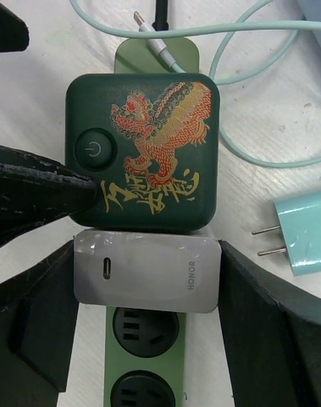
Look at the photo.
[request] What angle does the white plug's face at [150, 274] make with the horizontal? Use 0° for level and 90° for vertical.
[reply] 4 degrees.
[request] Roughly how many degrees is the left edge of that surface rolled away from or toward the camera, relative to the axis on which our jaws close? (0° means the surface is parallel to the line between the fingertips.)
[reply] Away by 6 degrees.
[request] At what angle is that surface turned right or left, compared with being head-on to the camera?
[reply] Left by 6 degrees.
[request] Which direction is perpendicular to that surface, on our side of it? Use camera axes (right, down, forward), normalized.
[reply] (-0.07, 0.02, -1.00)
